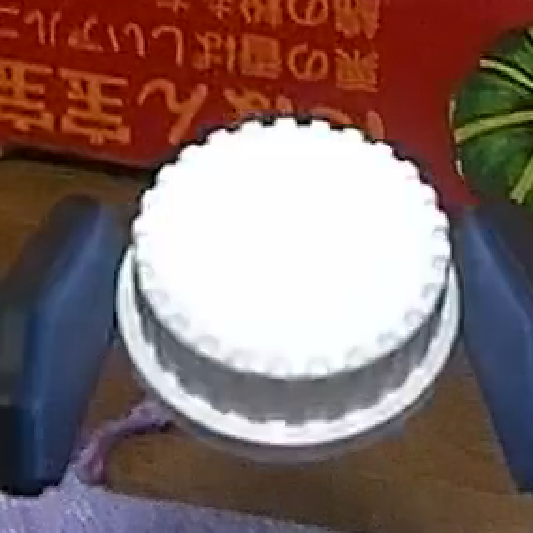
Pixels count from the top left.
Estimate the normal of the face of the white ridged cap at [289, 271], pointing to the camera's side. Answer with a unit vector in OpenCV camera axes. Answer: x=-0.02, y=-0.57, z=-0.82
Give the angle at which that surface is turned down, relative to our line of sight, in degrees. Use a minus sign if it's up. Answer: -34
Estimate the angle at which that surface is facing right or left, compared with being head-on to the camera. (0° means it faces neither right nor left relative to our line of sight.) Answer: left by 1°
